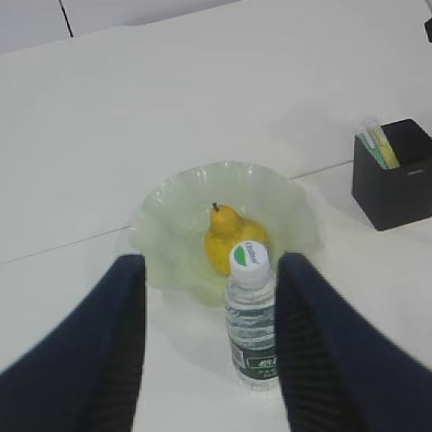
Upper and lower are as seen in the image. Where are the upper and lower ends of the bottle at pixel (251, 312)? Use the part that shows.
(249, 241) and (253, 389)
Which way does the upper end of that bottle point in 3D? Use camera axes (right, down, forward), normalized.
x=-0.05, y=-0.77, z=-0.64
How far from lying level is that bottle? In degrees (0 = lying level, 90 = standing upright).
81°
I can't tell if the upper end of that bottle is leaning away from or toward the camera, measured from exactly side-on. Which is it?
Toward the camera
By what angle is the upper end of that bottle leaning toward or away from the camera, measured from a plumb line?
Away from the camera by 7°
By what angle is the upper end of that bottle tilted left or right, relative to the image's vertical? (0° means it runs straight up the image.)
Left by 2°
